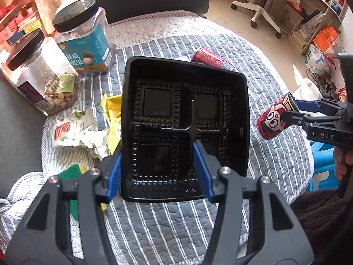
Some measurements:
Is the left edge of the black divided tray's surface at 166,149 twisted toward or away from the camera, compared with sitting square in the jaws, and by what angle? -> 5 deg toward the camera
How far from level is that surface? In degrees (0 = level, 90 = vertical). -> 17 deg
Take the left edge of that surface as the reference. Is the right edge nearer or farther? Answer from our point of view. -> farther
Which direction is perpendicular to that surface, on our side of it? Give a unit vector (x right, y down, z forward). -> x=0.22, y=0.02, z=-0.97
